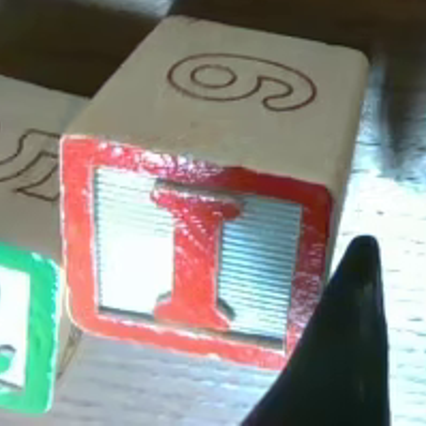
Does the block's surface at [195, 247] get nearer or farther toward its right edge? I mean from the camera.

nearer

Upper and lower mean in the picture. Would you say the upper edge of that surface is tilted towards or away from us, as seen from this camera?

towards us

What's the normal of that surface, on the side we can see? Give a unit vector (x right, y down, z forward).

[-0.29, 0.58, -0.76]

